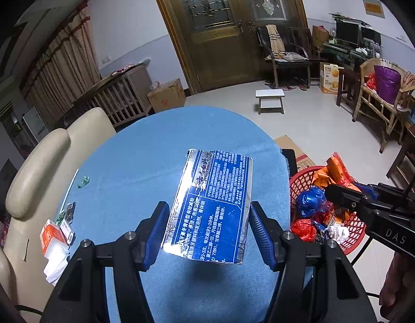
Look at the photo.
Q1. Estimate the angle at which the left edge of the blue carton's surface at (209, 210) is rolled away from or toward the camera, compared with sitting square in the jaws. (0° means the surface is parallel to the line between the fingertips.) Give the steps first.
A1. Normal (right, down, forward): (0.14, -0.54, -0.83)
Line between the fingertips: (1.00, 0.01, 0.02)
Result: toward by 7°

